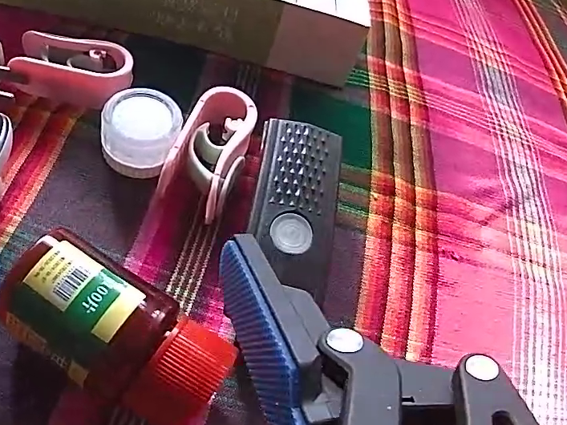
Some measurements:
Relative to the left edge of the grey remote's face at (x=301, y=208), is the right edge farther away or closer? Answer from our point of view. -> Farther away
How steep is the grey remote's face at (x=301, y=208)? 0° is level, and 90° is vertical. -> 2°
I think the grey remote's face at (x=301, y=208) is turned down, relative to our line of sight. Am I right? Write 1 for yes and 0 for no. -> 0
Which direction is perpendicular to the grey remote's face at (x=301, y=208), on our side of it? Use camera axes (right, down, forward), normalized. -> [0.29, -0.50, -0.82]
